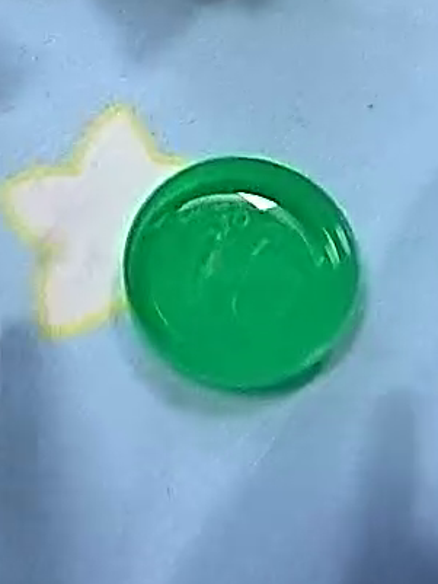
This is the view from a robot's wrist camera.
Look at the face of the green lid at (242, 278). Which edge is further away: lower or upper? upper
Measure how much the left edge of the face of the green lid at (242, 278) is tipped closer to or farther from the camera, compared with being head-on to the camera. closer by 5°
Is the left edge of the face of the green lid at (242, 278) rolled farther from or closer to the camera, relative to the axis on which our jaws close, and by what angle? closer by 3°
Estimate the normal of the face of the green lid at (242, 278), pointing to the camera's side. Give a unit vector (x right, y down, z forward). x=0.07, y=-0.17, z=-0.98
